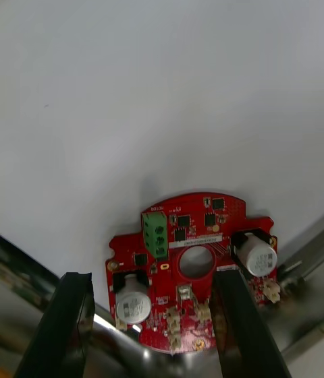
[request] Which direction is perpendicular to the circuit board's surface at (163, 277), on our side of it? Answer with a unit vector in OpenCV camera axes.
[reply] x=0.18, y=0.26, z=-0.95
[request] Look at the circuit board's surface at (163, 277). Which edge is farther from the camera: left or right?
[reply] right
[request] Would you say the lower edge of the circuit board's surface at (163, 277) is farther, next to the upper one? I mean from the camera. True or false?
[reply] true
